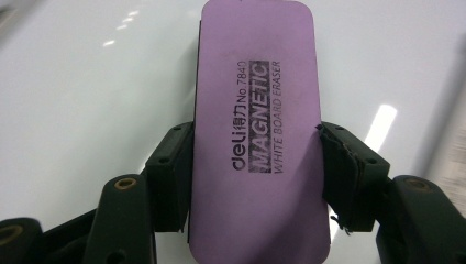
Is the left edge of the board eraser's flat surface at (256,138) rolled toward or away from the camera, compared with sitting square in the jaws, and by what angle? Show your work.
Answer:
Normal (right, down, forward): x=0.04, y=-0.21, z=-0.98
Line between the fingertips: x=1.00, y=0.01, z=0.00
Result: 2 degrees toward.
